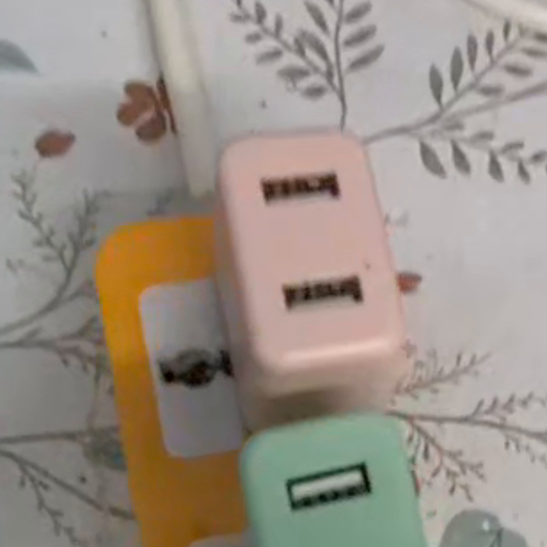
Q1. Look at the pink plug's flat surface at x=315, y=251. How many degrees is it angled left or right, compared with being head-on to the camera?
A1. right by 3°

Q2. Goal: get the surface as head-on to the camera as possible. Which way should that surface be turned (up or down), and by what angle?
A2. turn it down by 27°

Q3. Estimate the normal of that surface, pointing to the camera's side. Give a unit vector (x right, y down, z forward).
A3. (0.02, -0.43, -0.90)

